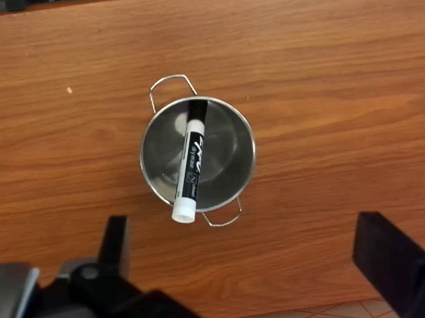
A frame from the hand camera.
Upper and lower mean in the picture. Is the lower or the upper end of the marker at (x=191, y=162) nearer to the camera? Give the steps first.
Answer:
Ends: upper (x=197, y=99); lower (x=184, y=223)
Axis, lower to upper (right, down, forward): (0.06, -0.81, 0.58)
Result: Lower.
